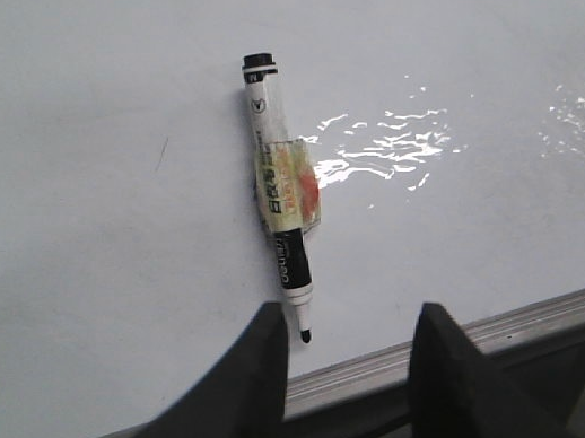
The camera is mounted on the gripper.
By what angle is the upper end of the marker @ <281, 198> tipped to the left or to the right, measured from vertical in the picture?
10 degrees left

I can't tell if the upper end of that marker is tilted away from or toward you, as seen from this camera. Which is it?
Toward

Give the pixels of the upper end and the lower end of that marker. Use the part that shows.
<256, 54> and <306, 342>

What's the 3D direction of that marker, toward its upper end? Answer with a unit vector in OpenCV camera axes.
(-0.17, -0.96, -0.22)

